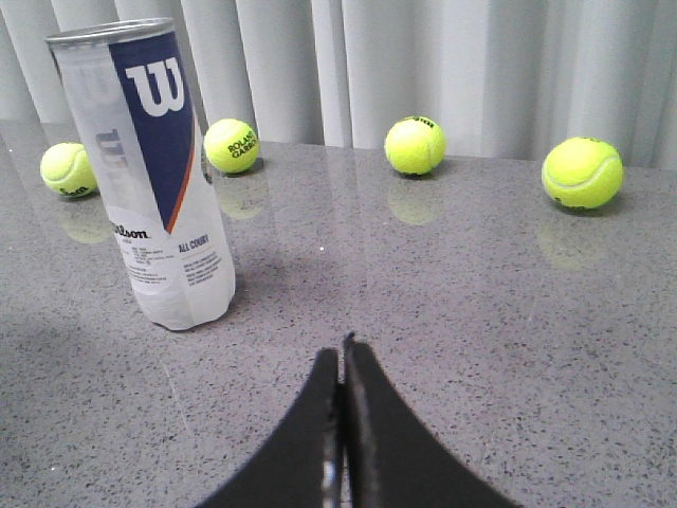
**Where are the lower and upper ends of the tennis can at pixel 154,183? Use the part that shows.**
198,324 and 104,24

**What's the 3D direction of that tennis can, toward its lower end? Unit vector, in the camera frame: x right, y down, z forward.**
(0.08, 0.81, 0.58)

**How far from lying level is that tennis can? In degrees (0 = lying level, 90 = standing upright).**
85°

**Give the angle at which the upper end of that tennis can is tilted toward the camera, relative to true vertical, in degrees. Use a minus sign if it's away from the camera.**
5

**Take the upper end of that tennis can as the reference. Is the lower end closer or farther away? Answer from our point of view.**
farther away

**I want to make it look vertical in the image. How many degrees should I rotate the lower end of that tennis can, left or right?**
turn it 17° left

